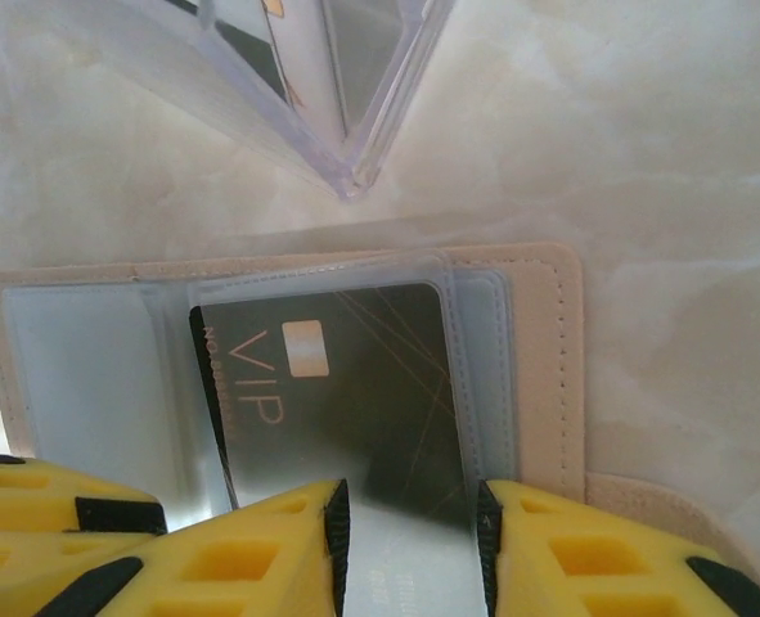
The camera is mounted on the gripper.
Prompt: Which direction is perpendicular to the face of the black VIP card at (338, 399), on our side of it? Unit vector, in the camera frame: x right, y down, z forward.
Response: (-0.38, 0.17, -0.91)

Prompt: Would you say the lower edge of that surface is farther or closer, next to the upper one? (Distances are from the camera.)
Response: farther

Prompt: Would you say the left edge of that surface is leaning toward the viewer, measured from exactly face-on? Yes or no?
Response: no

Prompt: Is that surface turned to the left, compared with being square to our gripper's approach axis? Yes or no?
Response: yes

